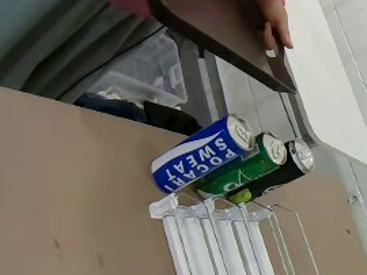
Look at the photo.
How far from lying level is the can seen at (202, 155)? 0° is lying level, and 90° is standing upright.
86 degrees
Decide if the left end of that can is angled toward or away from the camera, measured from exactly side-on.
Away
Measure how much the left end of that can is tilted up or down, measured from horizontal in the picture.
Down by 28 degrees
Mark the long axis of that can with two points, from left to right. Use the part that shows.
(154, 181) and (250, 130)
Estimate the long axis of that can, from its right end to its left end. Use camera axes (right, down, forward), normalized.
[-0.76, 0.41, 0.50]
